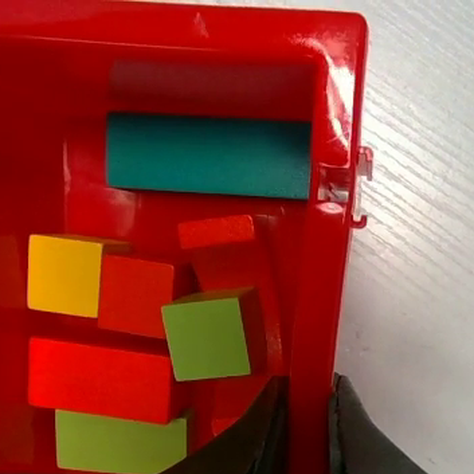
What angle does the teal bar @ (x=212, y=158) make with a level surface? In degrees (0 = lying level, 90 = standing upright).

6 degrees

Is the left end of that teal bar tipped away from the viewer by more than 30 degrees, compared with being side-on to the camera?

nope

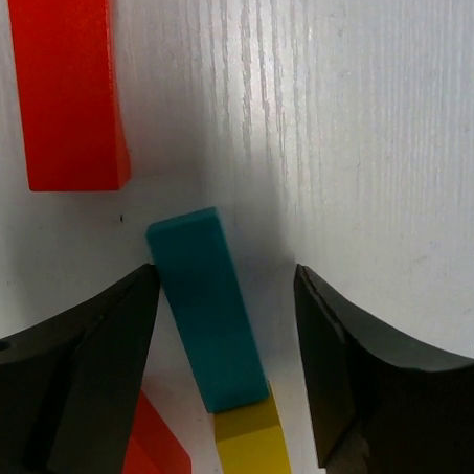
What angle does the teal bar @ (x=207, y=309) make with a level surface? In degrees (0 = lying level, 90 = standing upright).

2 degrees

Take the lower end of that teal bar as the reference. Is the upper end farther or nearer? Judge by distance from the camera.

nearer

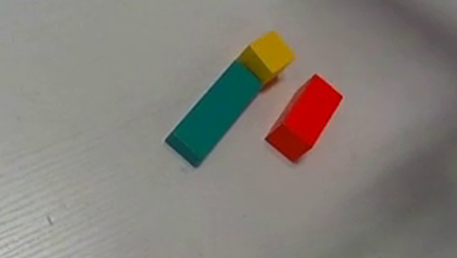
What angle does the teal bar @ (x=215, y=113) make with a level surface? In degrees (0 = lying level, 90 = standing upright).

2 degrees

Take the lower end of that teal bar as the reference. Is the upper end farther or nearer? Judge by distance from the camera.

farther

